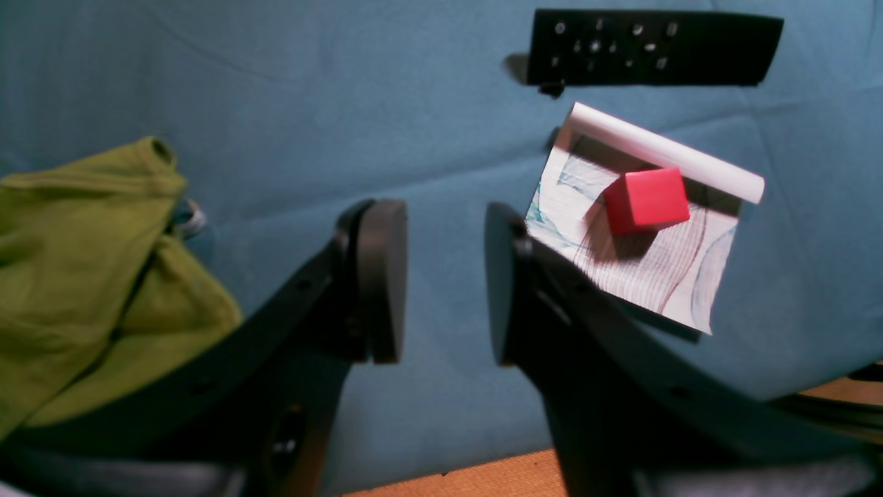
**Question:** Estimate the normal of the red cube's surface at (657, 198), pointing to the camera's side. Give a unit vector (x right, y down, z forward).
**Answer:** (-0.06, -0.05, -1.00)

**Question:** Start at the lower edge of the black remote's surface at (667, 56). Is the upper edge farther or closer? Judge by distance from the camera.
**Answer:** Closer

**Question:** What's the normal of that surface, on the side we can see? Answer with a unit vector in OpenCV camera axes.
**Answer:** (0.01, 0.56, -0.83)

